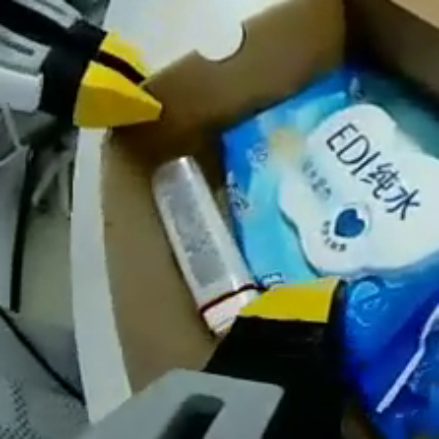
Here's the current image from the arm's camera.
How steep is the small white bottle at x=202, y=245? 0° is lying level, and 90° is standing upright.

10°.

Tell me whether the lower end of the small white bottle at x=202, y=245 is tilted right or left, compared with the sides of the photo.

Right.

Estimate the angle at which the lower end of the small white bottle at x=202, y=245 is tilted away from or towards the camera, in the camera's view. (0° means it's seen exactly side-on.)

Towards by 33°.

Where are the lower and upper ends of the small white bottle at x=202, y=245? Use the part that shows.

x=239, y=326 and x=172, y=160

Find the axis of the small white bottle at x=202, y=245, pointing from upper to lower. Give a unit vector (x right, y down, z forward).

[0.32, 0.77, -0.56]

